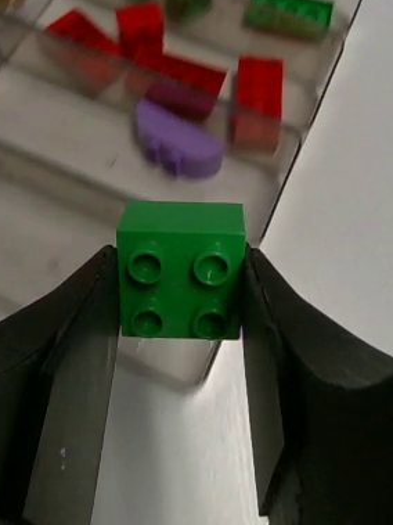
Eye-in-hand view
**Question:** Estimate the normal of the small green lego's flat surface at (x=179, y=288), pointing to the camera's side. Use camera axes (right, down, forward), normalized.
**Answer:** x=-0.03, y=0.44, z=-0.90

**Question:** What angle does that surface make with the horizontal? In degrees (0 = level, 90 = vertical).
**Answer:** 43 degrees.

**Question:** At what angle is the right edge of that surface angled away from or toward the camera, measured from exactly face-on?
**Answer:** Toward the camera by 4 degrees.

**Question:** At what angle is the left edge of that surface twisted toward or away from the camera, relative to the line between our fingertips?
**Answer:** Away from the camera by 1 degree.

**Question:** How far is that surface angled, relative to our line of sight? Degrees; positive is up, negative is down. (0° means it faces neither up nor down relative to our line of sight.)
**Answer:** -29

